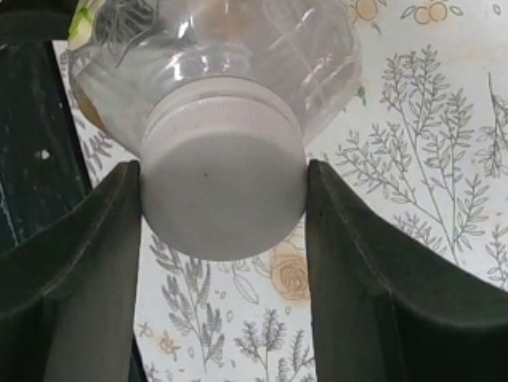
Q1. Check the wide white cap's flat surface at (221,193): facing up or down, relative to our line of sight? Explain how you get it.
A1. Normal (right, down, forward): (0.08, 0.50, -0.86)
Result: down

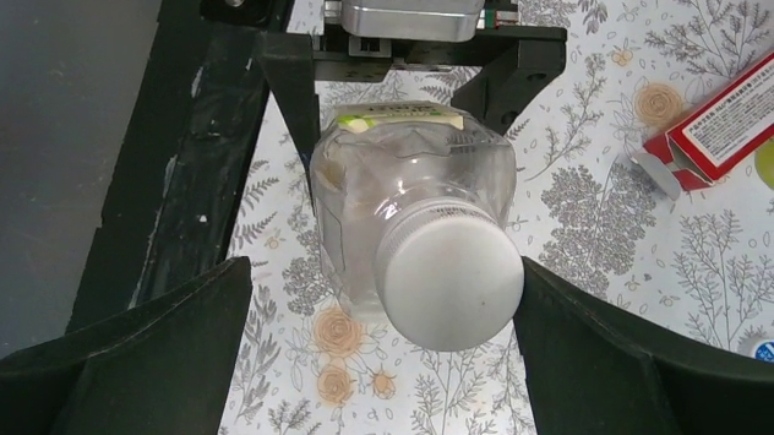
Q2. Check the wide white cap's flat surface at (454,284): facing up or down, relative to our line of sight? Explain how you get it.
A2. Normal (right, down, forward): (0.12, 0.29, -0.95)
Result: down

